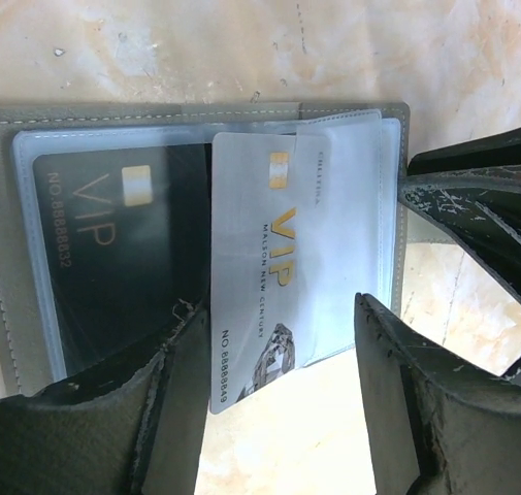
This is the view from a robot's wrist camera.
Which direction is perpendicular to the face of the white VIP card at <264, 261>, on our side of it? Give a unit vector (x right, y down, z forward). (0.71, 0.20, -0.68)
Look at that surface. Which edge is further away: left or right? the right edge
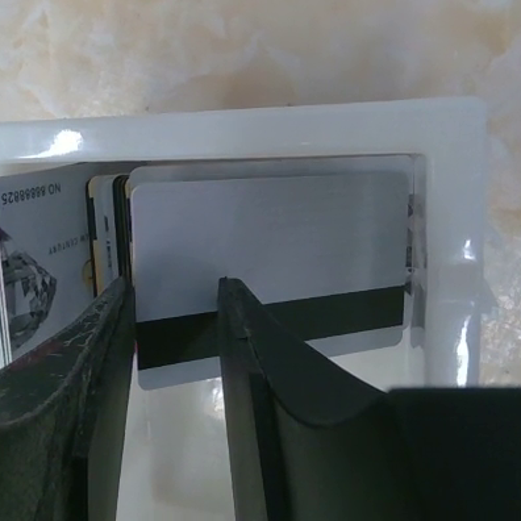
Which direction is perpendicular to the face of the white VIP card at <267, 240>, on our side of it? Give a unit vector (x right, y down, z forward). (0.39, 0.17, -0.91)
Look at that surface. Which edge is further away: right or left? the right edge
